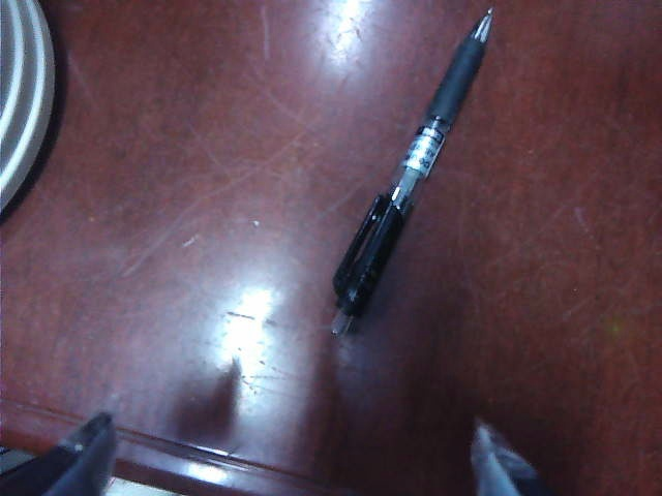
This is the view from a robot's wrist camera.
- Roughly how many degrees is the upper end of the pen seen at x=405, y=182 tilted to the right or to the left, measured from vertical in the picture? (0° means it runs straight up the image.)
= 27 degrees to the right.
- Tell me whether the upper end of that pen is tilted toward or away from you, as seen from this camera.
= Away from me.
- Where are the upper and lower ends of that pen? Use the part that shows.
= x=493, y=9 and x=329, y=330
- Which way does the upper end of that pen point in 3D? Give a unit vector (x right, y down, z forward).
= x=0.46, y=-0.88, z=0.11
